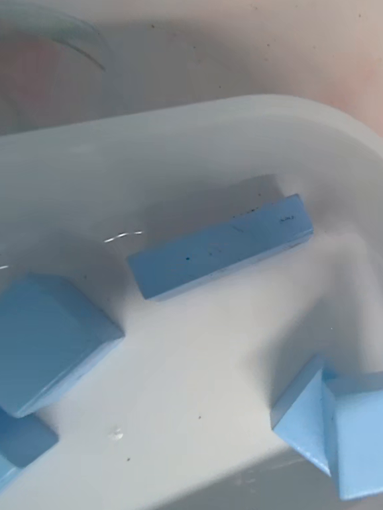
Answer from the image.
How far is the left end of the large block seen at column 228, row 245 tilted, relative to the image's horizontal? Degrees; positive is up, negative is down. -22
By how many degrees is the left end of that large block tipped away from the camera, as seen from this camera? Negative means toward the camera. 0
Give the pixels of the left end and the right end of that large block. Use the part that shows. column 136, row 282 and column 308, row 214
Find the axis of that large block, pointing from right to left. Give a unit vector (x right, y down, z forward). x=-0.92, y=0.38, z=0.06
